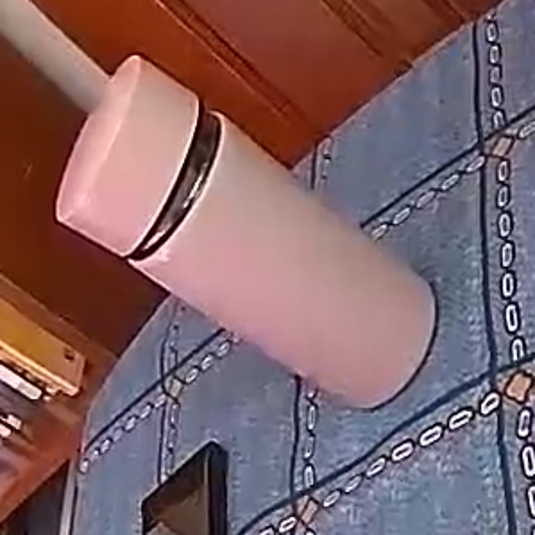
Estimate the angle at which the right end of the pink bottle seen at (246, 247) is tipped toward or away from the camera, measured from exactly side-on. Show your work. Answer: Ends: right (420, 371); left (82, 114)
Axis, left to right (right, down, forward): (0.74, 0.49, 0.47)
Result: 27° away
